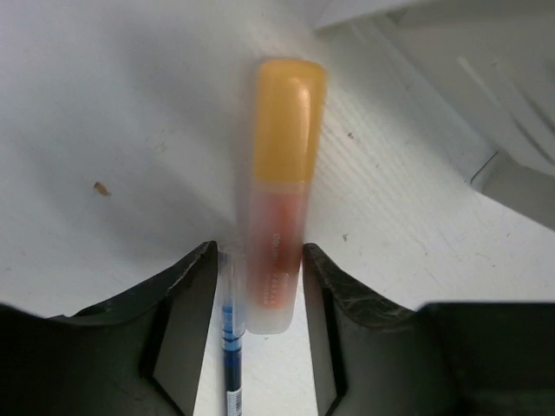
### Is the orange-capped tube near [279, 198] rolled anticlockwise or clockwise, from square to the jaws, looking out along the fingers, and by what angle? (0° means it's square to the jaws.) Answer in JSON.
{"direction": "clockwise", "degrees": 5}

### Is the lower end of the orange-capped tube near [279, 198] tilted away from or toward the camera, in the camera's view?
away

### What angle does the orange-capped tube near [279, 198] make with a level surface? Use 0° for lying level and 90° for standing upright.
2 degrees

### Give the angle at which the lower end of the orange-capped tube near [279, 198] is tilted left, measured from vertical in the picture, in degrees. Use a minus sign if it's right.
5

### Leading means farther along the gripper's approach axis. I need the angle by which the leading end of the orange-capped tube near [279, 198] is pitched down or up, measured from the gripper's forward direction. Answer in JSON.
{"direction": "up", "degrees": 64}

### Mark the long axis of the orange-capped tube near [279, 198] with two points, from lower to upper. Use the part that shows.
[266, 334] and [292, 59]

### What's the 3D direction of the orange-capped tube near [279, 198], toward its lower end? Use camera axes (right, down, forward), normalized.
[-0.08, 0.91, 0.41]

